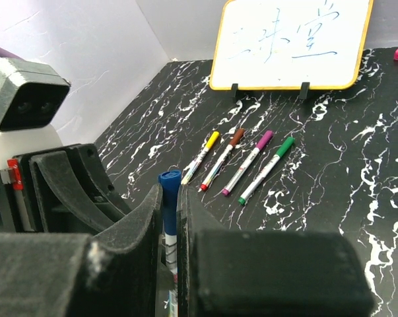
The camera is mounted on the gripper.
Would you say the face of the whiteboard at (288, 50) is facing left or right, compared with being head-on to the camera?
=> left
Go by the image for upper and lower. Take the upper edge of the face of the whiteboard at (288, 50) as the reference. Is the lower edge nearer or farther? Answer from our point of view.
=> nearer
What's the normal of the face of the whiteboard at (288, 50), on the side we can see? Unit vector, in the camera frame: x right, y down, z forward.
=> [-0.60, -0.12, -0.79]
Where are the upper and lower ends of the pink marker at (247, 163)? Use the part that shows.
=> (271, 131) and (223, 194)
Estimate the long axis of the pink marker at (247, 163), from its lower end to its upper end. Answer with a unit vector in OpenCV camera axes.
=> [0.60, -0.74, 0.31]
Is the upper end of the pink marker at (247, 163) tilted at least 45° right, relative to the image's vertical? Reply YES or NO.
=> NO
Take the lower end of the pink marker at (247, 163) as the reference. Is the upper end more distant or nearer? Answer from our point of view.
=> more distant
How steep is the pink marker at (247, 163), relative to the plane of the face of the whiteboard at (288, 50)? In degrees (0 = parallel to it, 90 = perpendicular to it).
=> 31°
